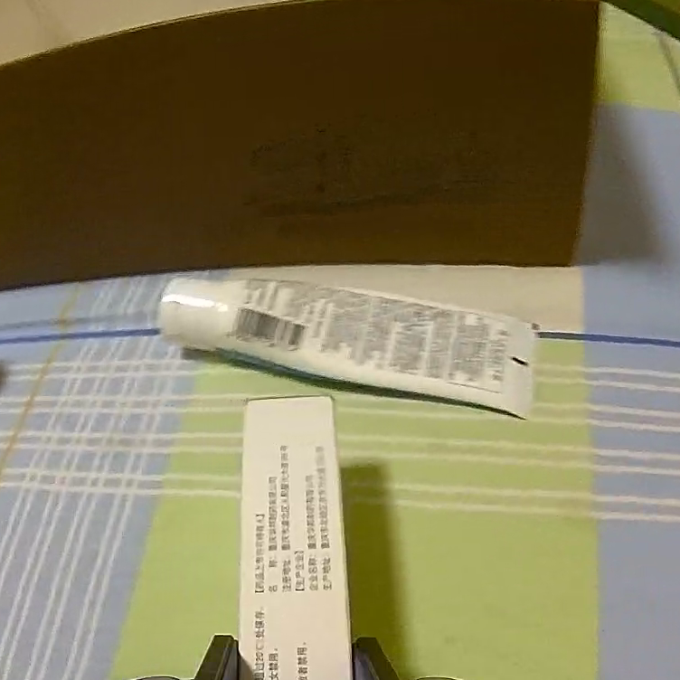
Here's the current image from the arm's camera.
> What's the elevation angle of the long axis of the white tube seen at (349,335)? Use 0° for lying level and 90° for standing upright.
11 degrees
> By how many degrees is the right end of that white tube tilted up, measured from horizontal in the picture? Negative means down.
-10
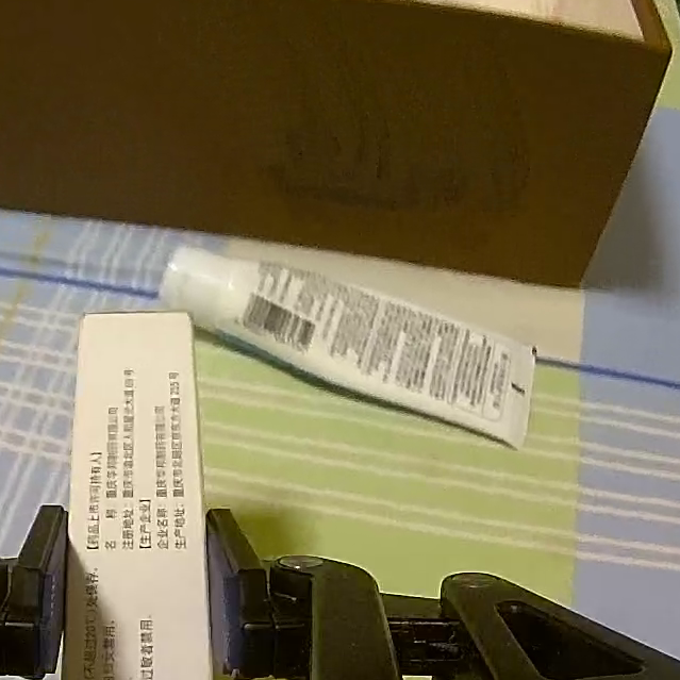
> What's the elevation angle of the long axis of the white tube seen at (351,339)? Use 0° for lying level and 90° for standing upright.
11 degrees
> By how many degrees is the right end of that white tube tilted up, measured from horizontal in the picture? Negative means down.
-19
